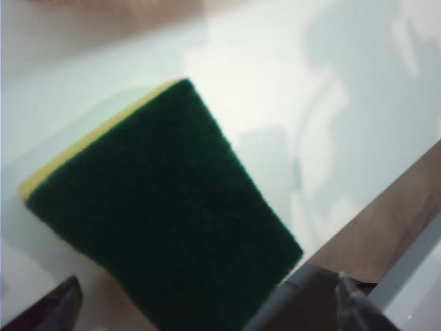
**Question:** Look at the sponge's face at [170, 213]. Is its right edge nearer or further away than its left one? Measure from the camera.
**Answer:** Further away.

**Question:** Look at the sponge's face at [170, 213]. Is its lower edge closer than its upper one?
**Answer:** No.

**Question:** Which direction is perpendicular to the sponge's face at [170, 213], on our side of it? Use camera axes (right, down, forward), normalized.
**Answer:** (0.48, 0.08, -0.87)

